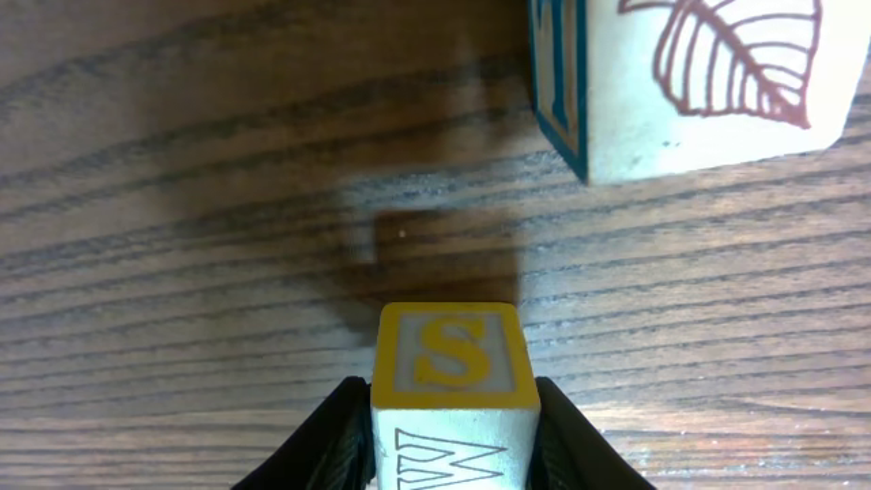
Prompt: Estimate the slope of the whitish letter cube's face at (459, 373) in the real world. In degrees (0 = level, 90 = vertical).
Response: 87°.

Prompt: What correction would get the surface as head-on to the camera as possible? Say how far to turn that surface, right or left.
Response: Turn it 5° left.

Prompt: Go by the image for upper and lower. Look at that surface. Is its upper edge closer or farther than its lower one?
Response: Farther.

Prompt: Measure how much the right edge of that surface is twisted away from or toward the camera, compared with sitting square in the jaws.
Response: 1° away from the camera.

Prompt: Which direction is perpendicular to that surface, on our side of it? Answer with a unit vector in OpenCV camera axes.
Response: x=0.03, y=-0.83, z=-0.56

